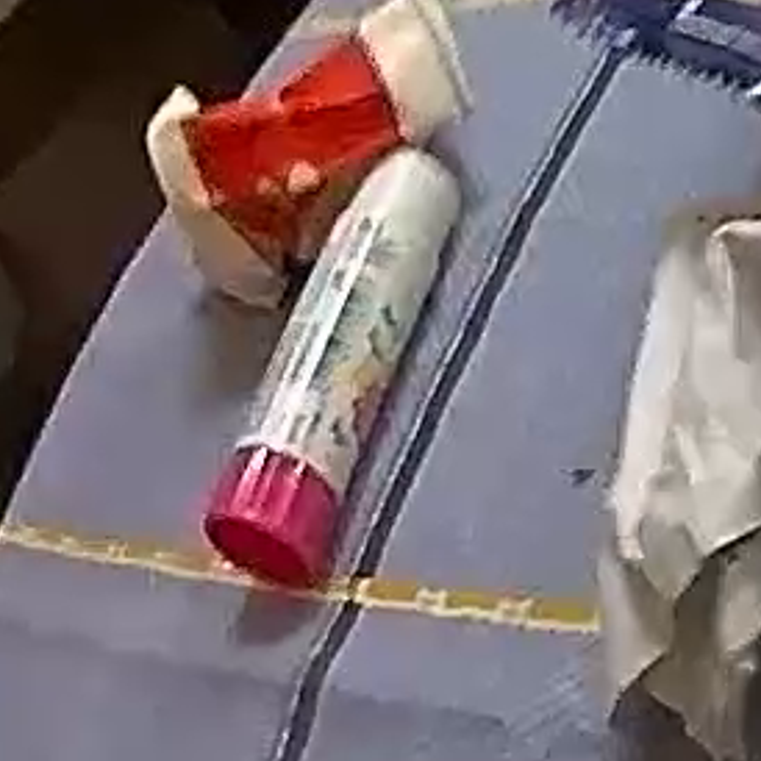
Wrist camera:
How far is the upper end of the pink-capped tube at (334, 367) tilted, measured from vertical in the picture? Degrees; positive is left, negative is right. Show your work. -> Ends: upper (429, 153); lower (251, 584)
Result: -22
